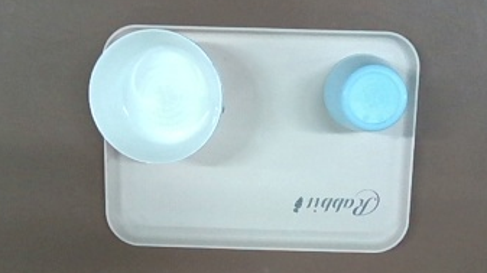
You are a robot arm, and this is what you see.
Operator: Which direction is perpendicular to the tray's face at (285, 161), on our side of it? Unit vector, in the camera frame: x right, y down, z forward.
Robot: (-0.07, 0.13, -0.99)
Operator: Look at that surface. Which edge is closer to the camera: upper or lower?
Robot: Upper
